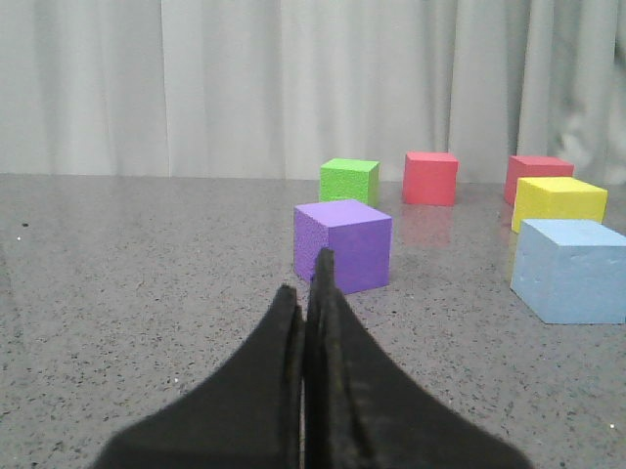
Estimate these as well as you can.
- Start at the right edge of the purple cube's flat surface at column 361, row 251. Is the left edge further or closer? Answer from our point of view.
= Closer.
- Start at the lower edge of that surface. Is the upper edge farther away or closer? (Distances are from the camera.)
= Closer.
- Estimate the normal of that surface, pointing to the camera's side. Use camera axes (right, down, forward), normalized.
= x=0.46, y=0.31, z=-0.83
